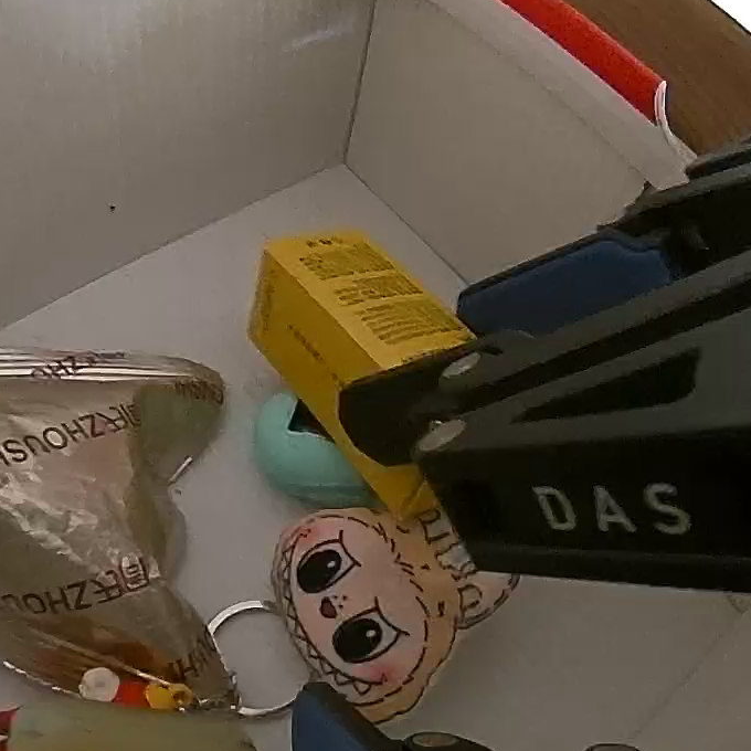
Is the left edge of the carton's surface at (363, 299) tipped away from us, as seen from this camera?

No.

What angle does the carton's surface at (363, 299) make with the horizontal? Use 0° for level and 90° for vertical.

9 degrees.

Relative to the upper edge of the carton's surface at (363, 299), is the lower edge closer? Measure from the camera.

Yes.

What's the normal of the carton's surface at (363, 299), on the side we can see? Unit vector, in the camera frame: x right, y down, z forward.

(0.31, -0.65, -0.70)

